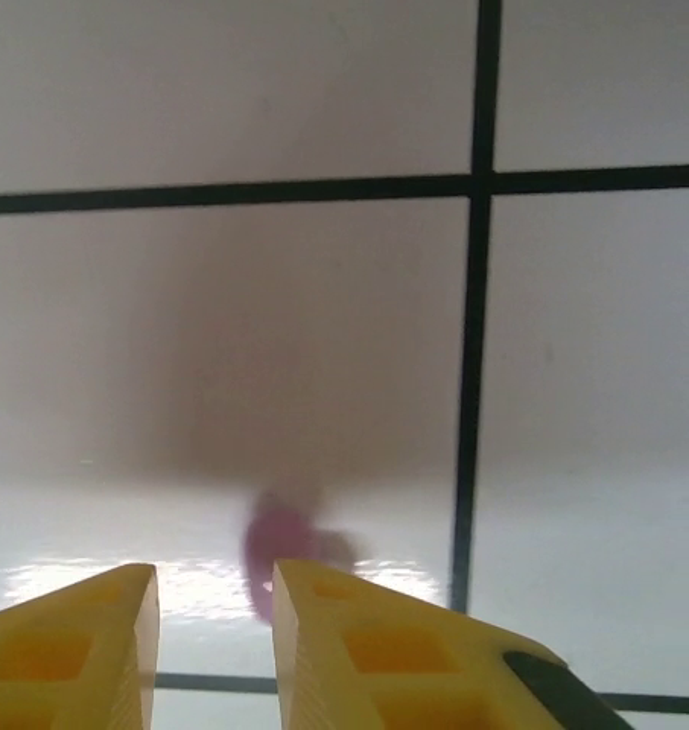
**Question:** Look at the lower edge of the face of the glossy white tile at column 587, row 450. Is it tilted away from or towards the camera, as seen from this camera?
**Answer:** away

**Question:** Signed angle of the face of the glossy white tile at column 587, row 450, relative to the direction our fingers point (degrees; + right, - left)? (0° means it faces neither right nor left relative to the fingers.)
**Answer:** -6

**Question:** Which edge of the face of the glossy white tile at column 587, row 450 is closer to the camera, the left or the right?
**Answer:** left

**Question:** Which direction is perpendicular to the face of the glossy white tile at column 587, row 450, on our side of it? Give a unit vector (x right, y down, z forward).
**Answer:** (0.12, 0.18, -0.98)

